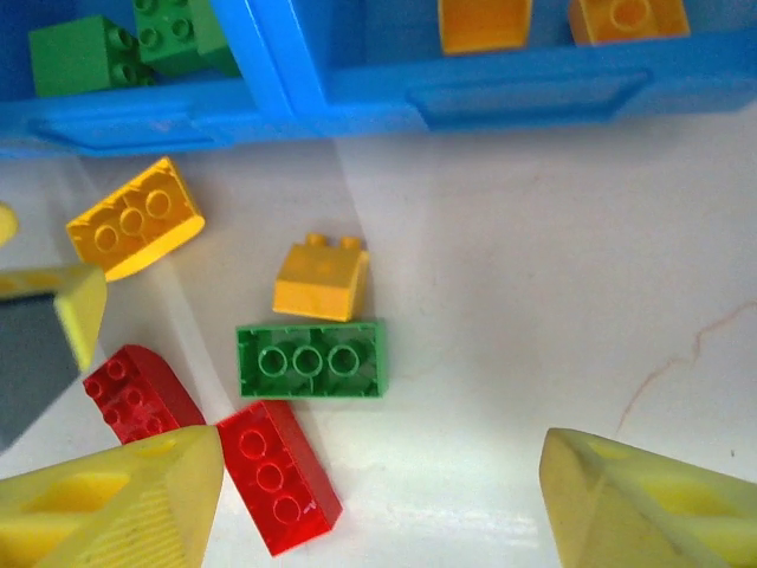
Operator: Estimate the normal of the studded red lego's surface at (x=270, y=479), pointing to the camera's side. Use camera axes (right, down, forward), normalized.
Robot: x=-0.14, y=0.02, z=-0.99
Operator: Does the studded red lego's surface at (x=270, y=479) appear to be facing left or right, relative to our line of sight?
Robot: left
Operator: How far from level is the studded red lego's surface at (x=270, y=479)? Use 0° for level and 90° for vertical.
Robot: 3 deg
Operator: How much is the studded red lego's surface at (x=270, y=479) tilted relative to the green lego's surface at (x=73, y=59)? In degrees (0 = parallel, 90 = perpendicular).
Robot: 3 deg
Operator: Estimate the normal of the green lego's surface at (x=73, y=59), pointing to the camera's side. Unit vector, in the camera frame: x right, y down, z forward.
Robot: x=-0.19, y=0.02, z=-0.98
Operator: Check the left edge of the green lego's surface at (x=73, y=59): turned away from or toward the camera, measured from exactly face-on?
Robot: away from the camera
